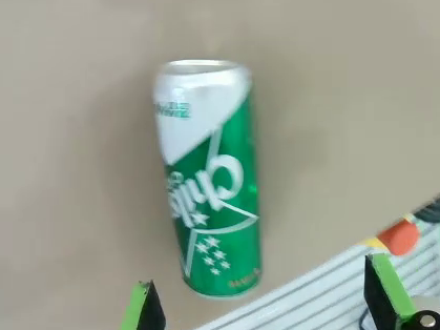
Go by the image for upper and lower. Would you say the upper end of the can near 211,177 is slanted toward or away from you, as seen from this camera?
Toward.

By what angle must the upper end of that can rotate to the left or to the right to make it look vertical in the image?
Turn it right by 7 deg.

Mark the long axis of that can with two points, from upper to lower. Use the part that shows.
197,58 and 228,296

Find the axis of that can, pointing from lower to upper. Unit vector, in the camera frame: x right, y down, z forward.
x=-0.11, y=-0.93, z=-0.36

